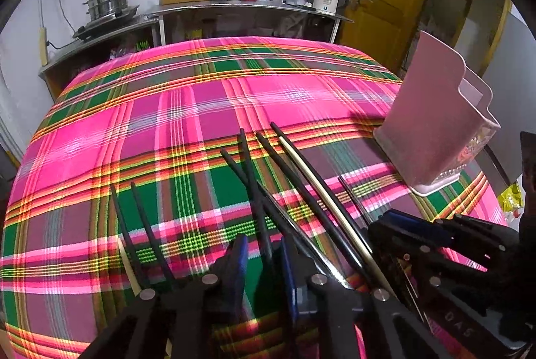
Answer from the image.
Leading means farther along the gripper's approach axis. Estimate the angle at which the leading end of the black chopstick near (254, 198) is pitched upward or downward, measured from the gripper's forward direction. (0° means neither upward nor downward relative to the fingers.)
43° up
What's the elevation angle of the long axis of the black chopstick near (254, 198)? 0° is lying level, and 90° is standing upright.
0°
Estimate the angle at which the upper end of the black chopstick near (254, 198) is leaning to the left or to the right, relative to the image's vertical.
12° left
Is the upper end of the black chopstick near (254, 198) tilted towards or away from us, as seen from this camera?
away
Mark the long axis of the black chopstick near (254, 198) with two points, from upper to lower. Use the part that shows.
(241, 128) and (269, 267)
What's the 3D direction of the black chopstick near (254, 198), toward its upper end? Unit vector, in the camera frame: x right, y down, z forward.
x=-0.21, y=-0.81, z=0.54
